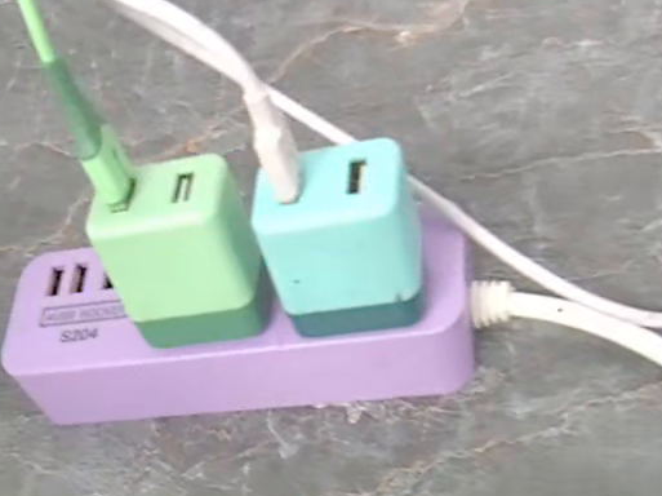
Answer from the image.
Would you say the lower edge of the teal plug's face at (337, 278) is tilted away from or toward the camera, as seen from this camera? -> Away from the camera
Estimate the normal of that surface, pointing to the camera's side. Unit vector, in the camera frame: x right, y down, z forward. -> [-0.07, 0.71, -0.70]
